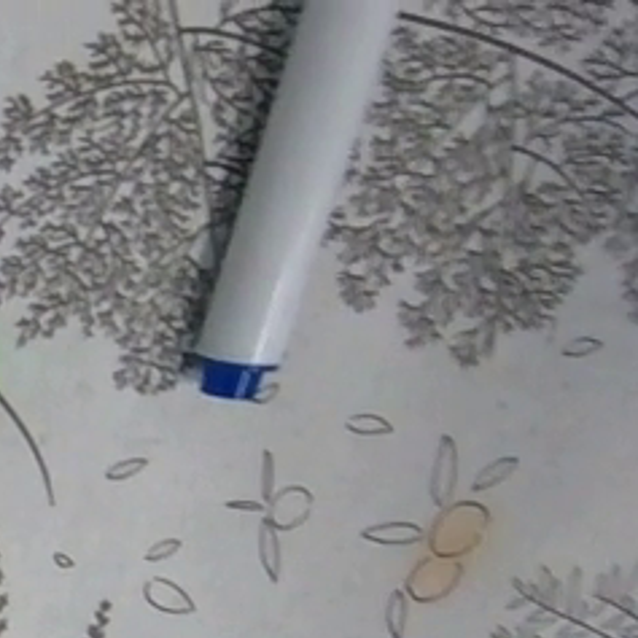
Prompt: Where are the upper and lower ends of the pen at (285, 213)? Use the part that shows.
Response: (360, 0) and (222, 397)

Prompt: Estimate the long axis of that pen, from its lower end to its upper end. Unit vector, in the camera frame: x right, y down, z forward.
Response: x=0.24, y=-0.97, z=-0.04

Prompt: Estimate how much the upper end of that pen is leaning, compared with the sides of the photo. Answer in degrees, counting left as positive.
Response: -19

